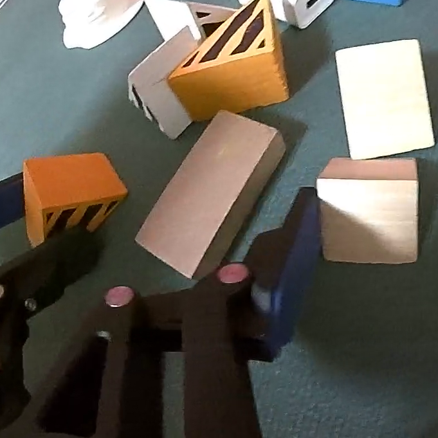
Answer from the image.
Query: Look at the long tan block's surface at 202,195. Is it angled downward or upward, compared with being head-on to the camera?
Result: Up
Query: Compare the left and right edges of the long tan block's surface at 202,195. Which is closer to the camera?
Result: Right
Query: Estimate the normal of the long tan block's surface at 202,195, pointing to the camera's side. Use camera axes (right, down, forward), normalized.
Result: (-0.39, -0.35, -0.85)
